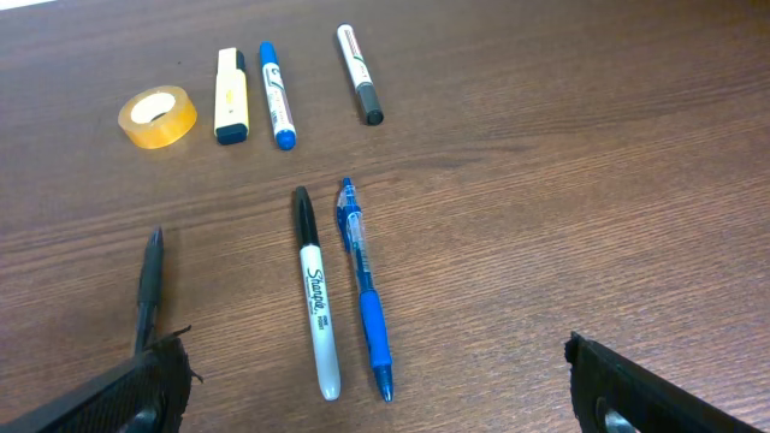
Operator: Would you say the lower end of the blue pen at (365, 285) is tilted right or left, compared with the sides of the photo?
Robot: Right.
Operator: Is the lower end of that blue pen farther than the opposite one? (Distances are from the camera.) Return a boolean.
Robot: False
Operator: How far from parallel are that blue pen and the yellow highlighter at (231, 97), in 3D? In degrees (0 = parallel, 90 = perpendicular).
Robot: 3 degrees.
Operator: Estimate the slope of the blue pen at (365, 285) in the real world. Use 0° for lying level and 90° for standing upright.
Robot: 2 degrees.
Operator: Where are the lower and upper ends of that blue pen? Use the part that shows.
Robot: (391, 400) and (342, 179)
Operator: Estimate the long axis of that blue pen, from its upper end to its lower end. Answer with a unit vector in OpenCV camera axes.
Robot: x=0.22, y=0.77, z=-0.60
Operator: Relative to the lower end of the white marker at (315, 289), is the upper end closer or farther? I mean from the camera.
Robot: Farther.
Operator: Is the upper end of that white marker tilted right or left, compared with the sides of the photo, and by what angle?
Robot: Left by 9 degrees.
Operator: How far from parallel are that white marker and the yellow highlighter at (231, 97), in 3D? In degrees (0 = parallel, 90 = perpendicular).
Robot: 2 degrees.
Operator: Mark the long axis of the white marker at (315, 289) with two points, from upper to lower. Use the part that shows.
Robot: (299, 187) and (333, 399)
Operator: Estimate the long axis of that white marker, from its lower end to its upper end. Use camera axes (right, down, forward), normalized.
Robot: x=-0.24, y=-0.78, z=0.58
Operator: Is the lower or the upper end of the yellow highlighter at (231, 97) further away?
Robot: Upper.
